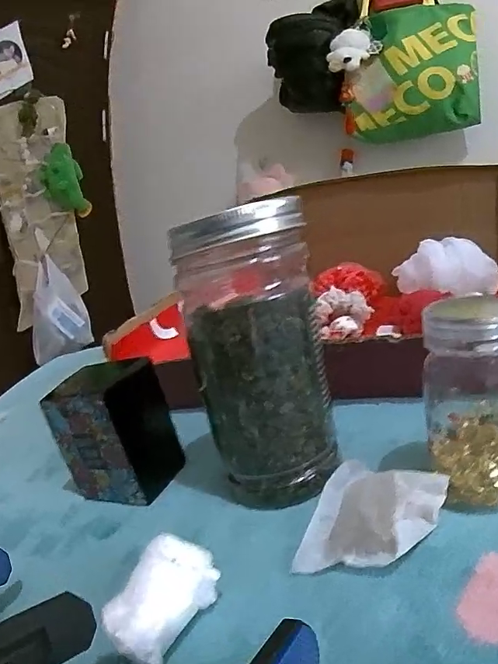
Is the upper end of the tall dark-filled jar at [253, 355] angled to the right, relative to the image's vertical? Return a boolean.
false
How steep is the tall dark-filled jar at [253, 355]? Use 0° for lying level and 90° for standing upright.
88°
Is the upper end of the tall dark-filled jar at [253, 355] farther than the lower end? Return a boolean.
false
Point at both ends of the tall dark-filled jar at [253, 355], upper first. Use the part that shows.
[231, 206] and [290, 504]
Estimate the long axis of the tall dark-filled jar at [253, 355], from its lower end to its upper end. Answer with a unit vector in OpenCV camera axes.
x=-0.22, y=-0.95, z=-0.22
